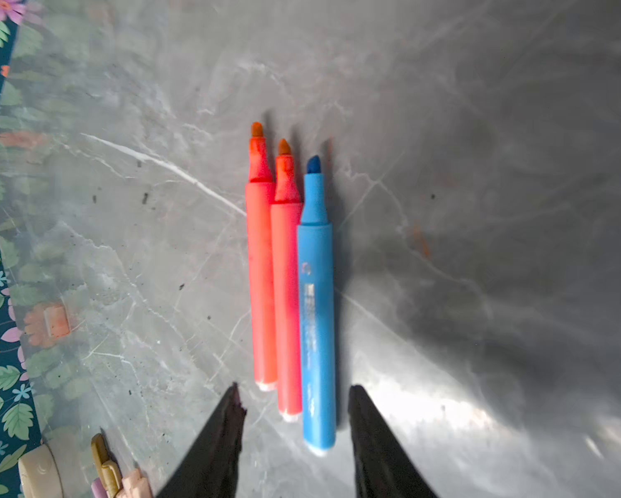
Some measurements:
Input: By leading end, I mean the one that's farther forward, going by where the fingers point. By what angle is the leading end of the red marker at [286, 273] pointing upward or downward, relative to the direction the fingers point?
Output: up by 70°
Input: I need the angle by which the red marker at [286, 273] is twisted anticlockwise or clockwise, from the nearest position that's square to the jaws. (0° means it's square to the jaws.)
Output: anticlockwise by 1°
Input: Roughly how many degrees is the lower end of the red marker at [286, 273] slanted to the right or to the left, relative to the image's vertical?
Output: right by 1°
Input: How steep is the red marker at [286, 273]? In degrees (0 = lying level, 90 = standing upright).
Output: 2°
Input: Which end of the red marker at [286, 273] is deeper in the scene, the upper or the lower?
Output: lower
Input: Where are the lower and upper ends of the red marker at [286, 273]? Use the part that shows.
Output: [290, 421] and [284, 139]
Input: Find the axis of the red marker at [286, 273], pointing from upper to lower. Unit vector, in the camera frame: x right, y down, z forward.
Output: [0.01, 0.99, 0.14]
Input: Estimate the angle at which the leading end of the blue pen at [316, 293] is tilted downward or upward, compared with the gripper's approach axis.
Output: up by 70°
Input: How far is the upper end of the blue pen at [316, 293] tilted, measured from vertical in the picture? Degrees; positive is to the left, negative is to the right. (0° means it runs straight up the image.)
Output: 1
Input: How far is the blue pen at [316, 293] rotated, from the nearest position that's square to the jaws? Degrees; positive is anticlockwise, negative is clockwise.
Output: 2
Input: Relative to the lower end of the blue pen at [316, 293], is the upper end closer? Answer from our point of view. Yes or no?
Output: yes
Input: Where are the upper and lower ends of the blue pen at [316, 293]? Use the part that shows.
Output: [314, 156] and [320, 454]
